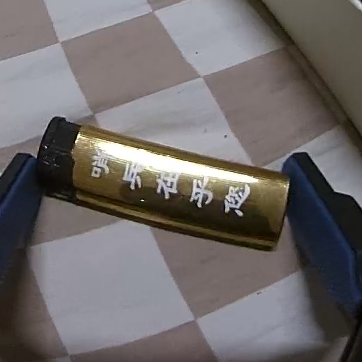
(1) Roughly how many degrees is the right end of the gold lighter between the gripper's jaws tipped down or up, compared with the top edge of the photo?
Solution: Down by 15 deg.
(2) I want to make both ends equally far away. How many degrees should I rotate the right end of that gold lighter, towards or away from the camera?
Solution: Turn it away from the camera by 6 deg.
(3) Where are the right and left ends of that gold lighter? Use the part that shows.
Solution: (285, 216) and (38, 151)
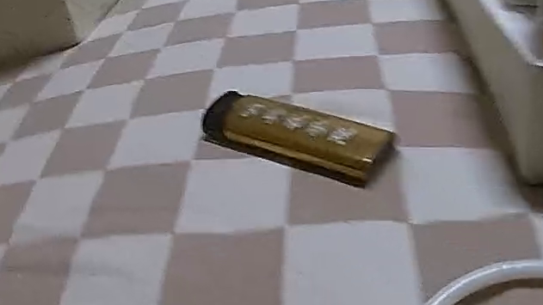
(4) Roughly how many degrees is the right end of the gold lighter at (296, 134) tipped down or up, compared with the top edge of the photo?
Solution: Down by 17 deg.
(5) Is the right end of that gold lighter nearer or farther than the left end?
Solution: Nearer.
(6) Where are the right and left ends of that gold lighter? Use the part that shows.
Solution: (386, 164) and (205, 107)
